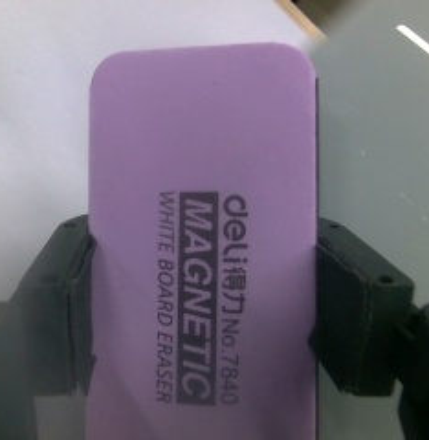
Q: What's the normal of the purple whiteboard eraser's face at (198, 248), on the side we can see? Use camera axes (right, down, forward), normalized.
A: (0.01, -0.04, -1.00)
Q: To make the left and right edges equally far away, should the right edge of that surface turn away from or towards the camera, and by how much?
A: Turn it away from the camera by 2 deg.
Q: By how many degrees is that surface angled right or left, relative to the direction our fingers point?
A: Left by 8 deg.
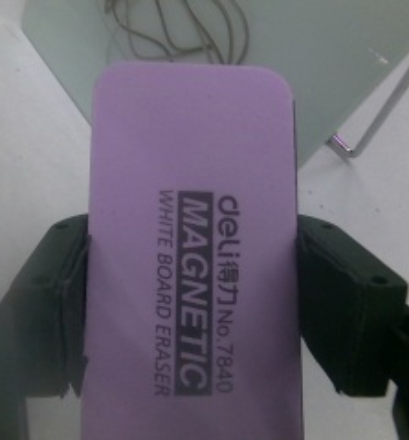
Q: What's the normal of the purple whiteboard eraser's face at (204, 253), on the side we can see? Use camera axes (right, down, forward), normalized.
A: (0.15, -0.11, -0.98)
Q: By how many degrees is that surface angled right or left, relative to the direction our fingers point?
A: Right by 1 deg.
